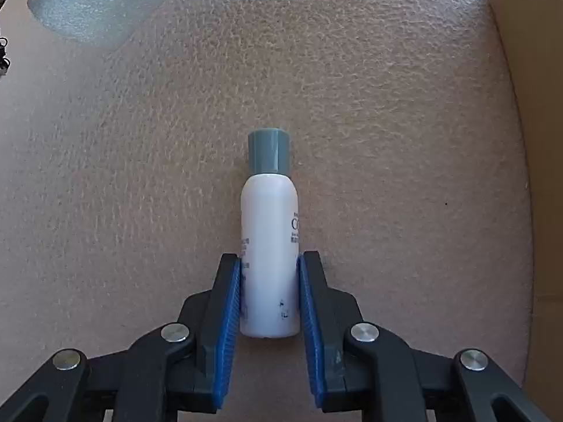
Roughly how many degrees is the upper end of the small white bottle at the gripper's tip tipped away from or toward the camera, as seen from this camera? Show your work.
Ends: upper x=268, y=128; lower x=272, y=337
Axis, lower to upper (right, down, forward): [-0.02, -0.98, 0.18]
Result: 7 degrees away

